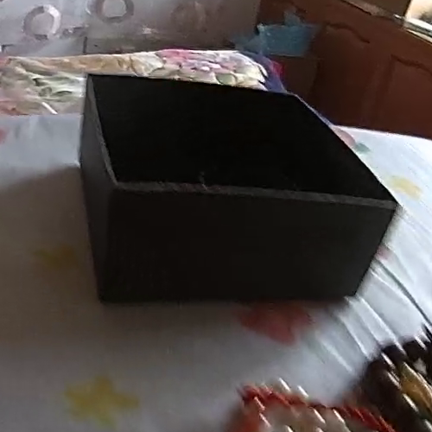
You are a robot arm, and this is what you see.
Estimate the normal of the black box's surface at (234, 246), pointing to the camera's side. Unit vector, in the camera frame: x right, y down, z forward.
[0.26, 0.56, -0.78]

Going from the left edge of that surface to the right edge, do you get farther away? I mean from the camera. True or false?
True

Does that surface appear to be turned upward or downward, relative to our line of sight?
Down

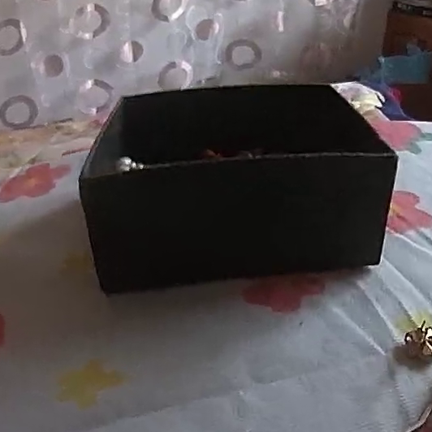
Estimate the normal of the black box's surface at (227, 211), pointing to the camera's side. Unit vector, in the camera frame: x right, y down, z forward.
[0.07, 0.48, -0.87]

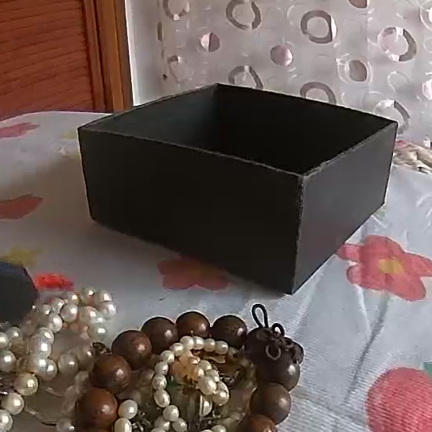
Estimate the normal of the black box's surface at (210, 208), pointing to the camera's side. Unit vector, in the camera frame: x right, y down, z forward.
[-0.57, 0.38, -0.73]

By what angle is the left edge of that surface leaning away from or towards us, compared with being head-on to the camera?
Away by 39 degrees

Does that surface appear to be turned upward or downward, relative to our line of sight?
Down

